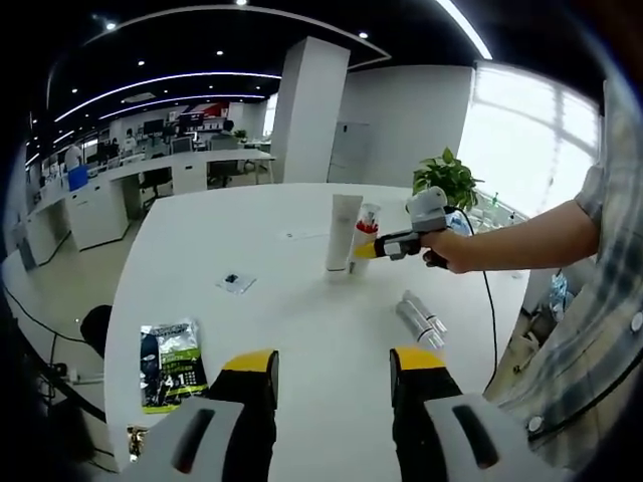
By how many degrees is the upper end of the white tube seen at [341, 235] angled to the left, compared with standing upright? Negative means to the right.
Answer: 1
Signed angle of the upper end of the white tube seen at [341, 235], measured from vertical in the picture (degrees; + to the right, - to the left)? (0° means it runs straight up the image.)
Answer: 10
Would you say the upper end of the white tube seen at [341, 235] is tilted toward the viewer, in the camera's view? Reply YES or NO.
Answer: YES
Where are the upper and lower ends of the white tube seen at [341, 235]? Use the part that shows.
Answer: [348, 193] and [333, 276]
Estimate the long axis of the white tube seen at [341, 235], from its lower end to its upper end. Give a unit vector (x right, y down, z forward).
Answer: [0.12, -0.89, -0.44]
